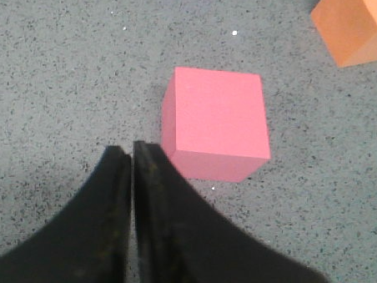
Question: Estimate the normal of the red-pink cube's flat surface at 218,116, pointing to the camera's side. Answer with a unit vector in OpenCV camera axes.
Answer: (0.22, -0.34, -0.91)

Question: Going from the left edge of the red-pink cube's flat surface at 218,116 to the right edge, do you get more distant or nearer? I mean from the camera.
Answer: more distant

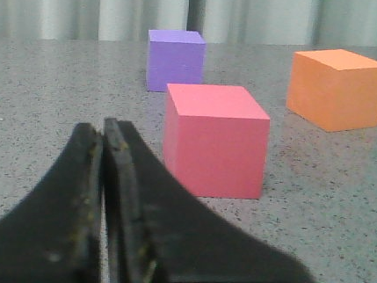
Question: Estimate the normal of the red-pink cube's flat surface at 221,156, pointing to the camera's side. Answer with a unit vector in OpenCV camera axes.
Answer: (0.14, 0.47, -0.87)

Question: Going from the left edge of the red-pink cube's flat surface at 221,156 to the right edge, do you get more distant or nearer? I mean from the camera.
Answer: more distant

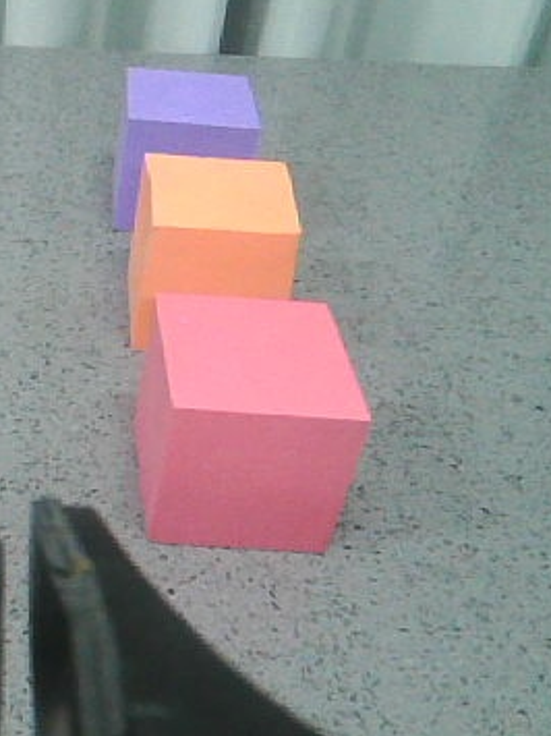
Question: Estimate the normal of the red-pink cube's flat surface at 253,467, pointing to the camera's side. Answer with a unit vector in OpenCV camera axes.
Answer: (0.15, 0.64, -0.76)

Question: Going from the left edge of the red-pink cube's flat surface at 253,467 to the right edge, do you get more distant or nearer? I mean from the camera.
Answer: more distant

